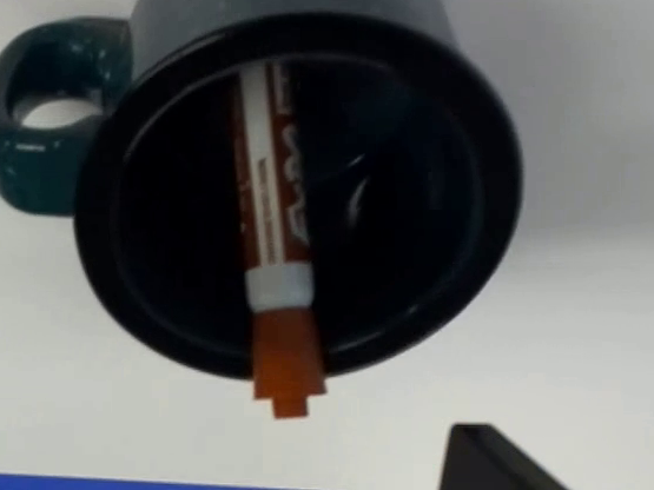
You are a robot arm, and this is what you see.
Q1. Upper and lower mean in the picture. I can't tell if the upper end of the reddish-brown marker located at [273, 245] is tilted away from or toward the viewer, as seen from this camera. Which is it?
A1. Away

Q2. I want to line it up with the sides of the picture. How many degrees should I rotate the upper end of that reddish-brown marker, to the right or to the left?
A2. Turn it right by 6 degrees

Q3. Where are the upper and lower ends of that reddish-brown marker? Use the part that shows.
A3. [254, 64] and [292, 419]

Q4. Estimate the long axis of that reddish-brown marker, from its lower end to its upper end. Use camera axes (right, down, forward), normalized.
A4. [-0.12, -0.98, 0.16]

